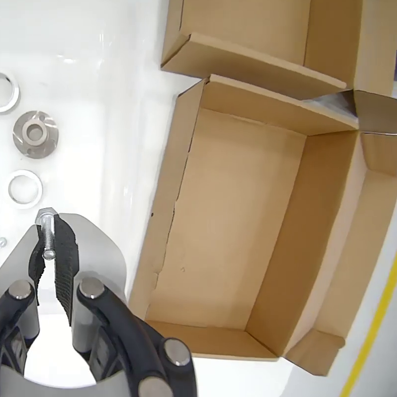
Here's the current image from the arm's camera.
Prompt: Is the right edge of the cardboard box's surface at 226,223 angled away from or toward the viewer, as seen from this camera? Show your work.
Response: Normal (right, down, forward): (0.50, 0.09, -0.86)
Result: away

